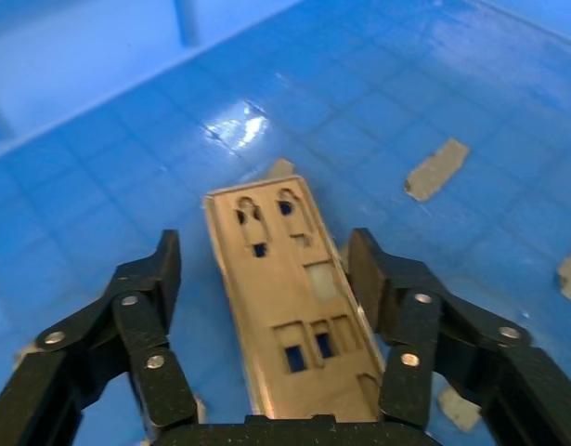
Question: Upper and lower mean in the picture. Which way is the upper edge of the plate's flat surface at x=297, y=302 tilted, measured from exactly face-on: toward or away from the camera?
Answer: Away from the camera

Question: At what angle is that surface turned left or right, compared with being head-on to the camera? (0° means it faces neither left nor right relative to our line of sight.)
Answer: 7 degrees right

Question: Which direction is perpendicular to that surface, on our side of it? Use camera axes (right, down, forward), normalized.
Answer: x=0.08, y=-0.55, z=-0.83

